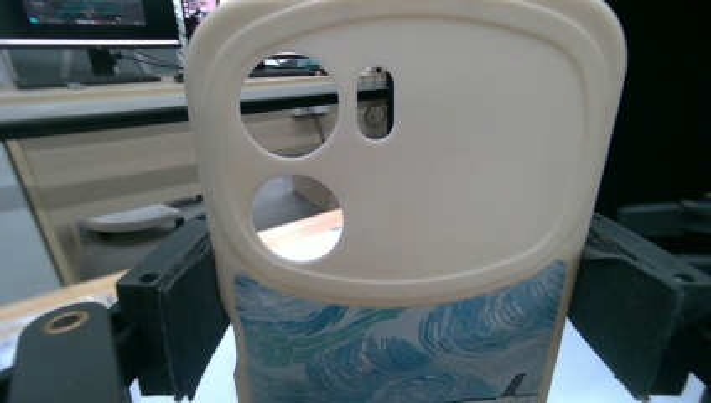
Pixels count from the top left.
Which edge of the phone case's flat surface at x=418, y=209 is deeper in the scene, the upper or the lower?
The lower edge
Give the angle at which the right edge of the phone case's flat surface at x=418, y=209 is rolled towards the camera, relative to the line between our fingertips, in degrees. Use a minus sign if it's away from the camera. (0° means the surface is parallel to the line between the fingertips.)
0
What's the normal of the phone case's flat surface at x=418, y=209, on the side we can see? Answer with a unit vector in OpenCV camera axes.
[-0.01, 0.29, -0.96]
